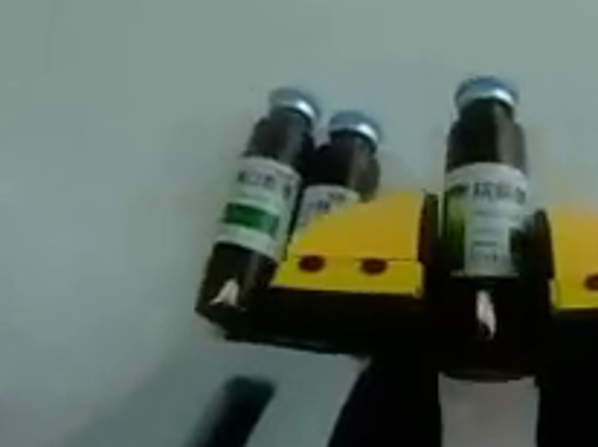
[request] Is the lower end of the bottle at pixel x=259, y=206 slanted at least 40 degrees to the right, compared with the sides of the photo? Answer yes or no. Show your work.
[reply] Ends: lower x=221, y=322; upper x=301, y=91
Result: no
